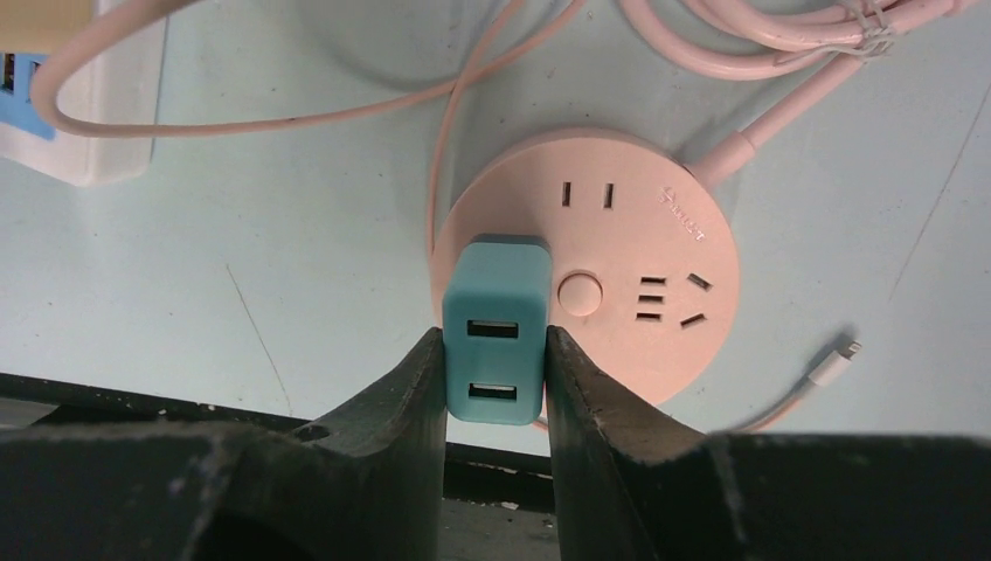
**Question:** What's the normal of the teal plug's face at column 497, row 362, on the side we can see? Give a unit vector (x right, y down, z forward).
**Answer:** [-0.03, 0.24, -0.97]

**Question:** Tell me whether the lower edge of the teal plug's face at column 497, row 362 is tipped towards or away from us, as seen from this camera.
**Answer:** away from us

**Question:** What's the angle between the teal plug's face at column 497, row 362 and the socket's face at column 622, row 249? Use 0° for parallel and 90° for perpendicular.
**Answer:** 6°

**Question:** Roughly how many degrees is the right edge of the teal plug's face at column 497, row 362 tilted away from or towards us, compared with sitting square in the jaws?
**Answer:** towards us by 1°

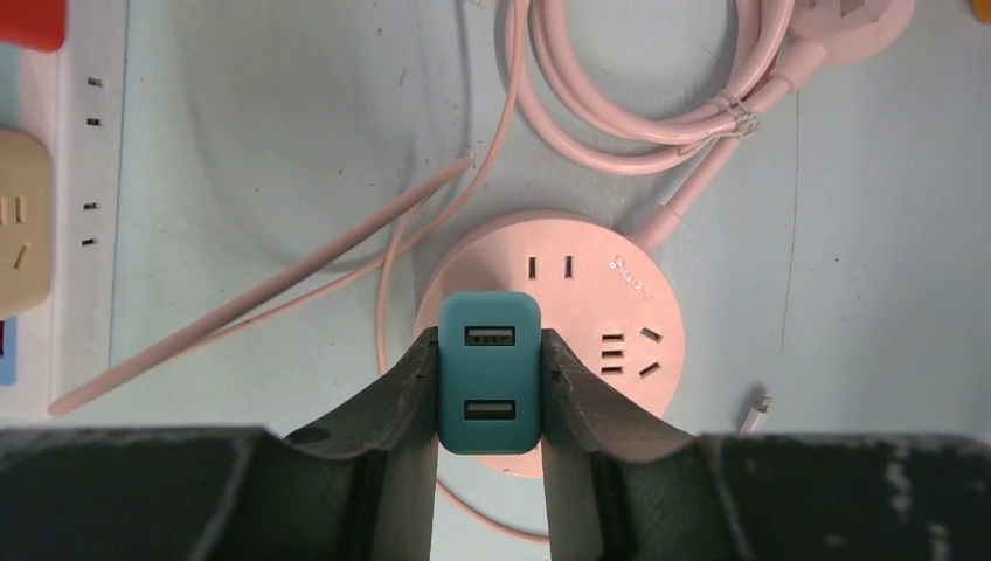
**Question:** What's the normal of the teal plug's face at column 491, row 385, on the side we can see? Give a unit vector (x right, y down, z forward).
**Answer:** [0.04, -0.08, -1.00]

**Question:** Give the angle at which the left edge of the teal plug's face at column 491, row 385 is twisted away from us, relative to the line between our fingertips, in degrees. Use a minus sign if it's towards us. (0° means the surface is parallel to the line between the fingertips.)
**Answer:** -3

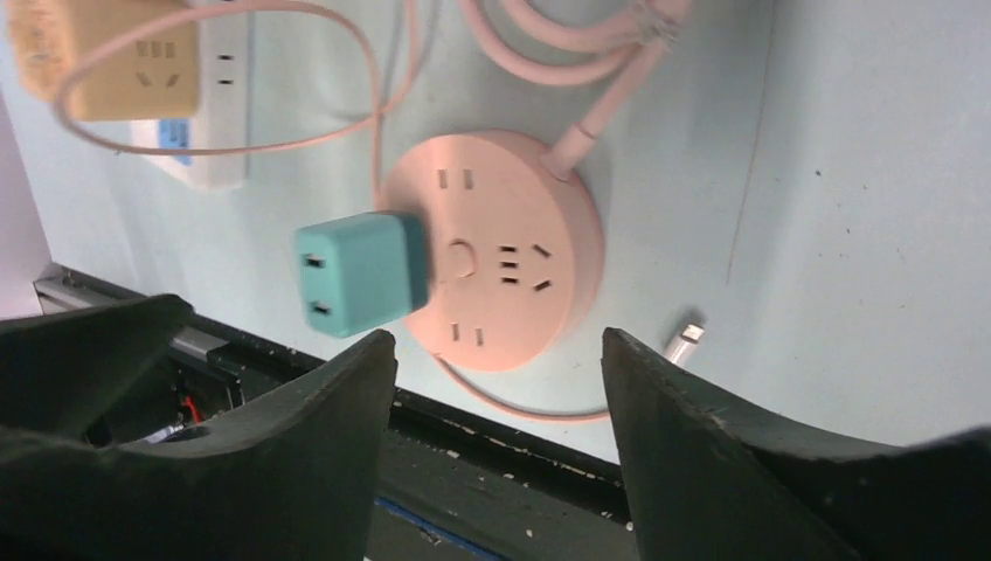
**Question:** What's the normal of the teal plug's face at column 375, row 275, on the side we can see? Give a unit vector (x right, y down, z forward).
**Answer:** [0.76, 0.09, -0.64]

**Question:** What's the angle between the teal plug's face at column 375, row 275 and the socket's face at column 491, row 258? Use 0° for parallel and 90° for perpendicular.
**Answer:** 83°

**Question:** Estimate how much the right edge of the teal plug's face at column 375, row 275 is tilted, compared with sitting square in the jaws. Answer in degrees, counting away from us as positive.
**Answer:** 50

